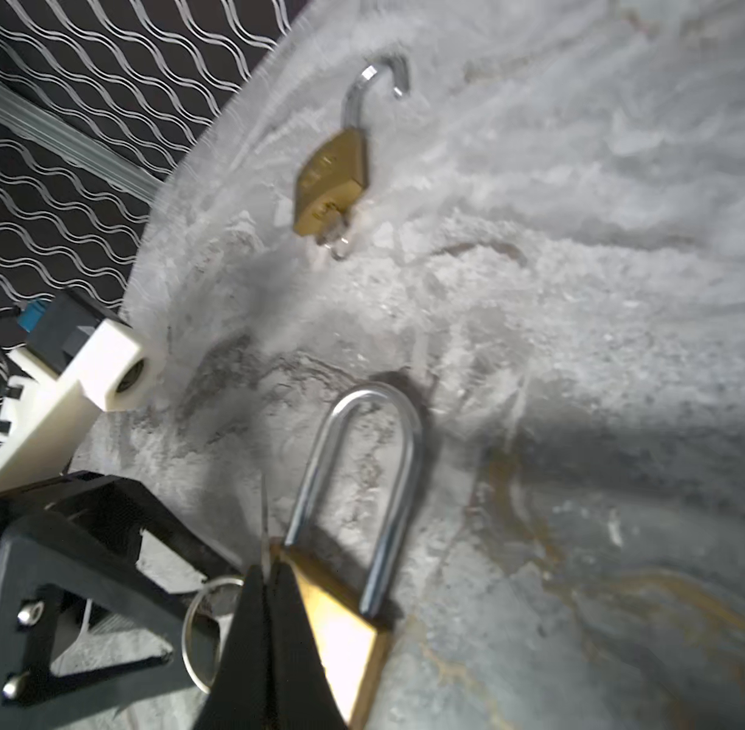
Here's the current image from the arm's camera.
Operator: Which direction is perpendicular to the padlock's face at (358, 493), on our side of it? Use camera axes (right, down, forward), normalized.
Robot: (-0.65, -0.30, -0.70)
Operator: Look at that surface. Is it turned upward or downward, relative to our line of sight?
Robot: Upward.
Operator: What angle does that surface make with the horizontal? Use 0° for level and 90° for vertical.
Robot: 0 deg.
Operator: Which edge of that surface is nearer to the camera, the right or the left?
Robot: The right edge.
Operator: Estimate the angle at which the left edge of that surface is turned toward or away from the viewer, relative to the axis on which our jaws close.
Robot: Away from the viewer by 53 deg.
